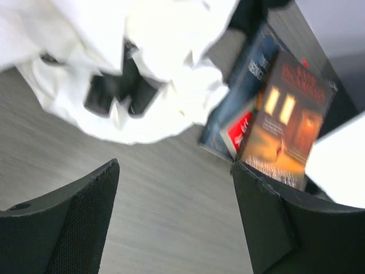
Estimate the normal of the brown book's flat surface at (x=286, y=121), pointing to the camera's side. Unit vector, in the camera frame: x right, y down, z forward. x=0.35, y=0.08, z=-0.93
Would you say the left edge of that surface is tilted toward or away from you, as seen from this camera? Toward me.
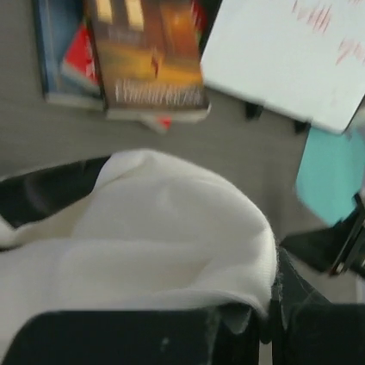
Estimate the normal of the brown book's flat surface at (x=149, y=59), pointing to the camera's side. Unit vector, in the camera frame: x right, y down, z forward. x=0.43, y=-0.14, z=-0.89
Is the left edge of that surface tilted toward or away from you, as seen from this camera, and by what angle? Toward me by 24°.
